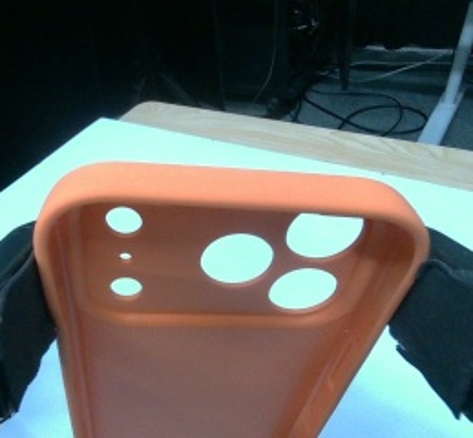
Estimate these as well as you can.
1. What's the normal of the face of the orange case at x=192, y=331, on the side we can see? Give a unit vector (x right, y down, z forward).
x=0.13, y=0.51, z=-0.85
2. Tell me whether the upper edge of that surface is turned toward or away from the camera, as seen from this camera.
toward the camera
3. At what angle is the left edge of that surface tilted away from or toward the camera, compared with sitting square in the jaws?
0 deg
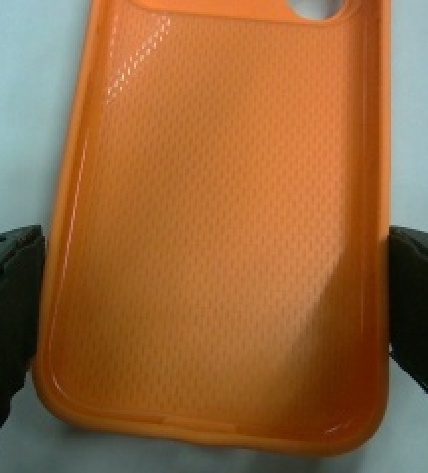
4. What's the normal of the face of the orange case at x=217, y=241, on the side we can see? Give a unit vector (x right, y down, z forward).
x=0.08, y=-0.23, z=-0.97
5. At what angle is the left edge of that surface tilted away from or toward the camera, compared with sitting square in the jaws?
away from the camera by 1 deg
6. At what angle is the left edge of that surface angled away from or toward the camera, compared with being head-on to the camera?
toward the camera by 5 deg
